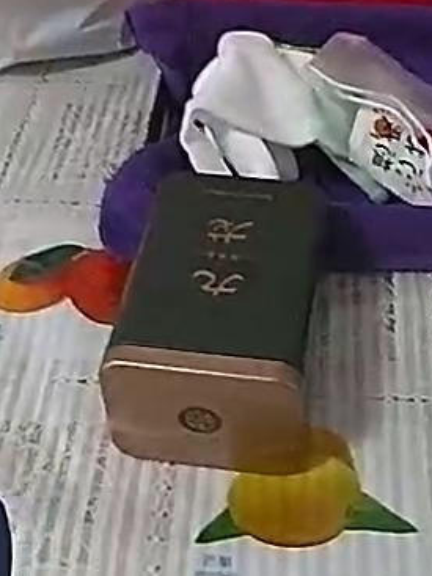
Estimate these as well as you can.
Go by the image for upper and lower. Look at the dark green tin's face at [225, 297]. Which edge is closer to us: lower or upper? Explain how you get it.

Normal (right, down, forward): x=-0.05, y=-0.70, z=-0.71
Result: Lower

